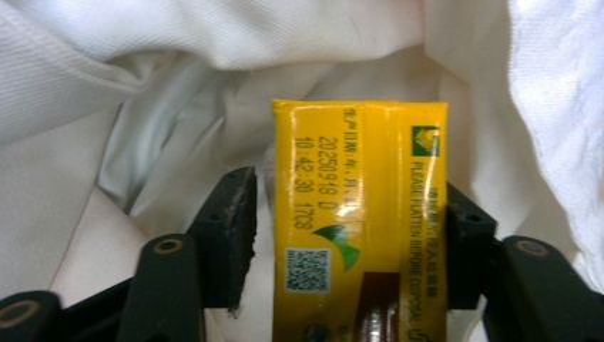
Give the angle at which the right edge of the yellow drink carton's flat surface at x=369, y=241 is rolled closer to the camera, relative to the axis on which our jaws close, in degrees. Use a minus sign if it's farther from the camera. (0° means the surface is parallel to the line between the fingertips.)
1
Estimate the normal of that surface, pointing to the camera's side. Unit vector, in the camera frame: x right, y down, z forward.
x=-0.02, y=0.04, z=-1.00
